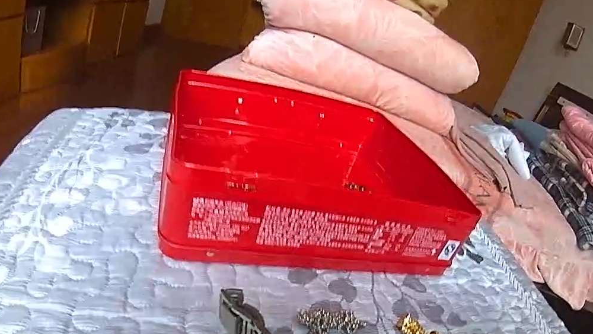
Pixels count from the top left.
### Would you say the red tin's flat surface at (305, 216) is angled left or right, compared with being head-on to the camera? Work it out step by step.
Normal (right, down, forward): x=0.24, y=0.48, z=-0.84
Result: Right

